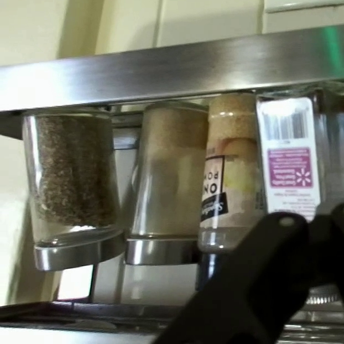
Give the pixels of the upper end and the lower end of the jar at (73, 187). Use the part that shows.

(67, 108) and (79, 266)

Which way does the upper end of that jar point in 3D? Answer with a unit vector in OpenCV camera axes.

(-0.07, -0.99, -0.08)

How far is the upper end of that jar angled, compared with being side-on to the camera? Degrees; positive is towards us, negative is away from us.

5

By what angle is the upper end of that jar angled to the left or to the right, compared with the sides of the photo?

4° to the left

